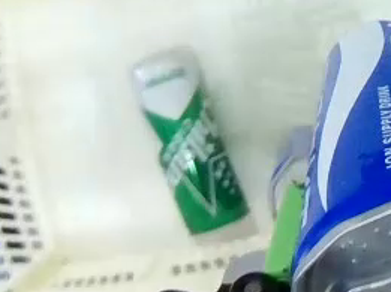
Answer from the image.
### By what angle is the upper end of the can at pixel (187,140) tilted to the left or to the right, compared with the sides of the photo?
to the left by 20°

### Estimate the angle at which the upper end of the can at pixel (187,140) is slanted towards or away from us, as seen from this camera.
towards us by 3°

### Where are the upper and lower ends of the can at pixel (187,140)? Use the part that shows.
(158,53) and (221,225)

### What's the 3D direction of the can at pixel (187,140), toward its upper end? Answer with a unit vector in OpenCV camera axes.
[-0.34, -0.94, -0.07]

